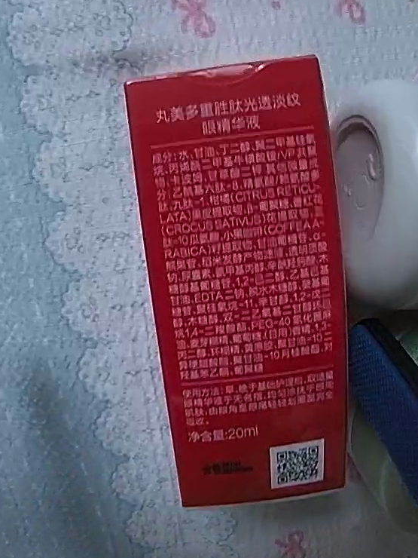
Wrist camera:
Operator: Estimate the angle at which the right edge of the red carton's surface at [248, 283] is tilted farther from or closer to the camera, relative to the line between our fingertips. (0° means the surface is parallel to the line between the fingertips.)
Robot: 6° closer to the camera
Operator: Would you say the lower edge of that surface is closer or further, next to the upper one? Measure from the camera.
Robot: Further
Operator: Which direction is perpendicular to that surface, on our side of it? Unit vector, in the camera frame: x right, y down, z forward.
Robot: x=0.00, y=0.23, z=-0.97
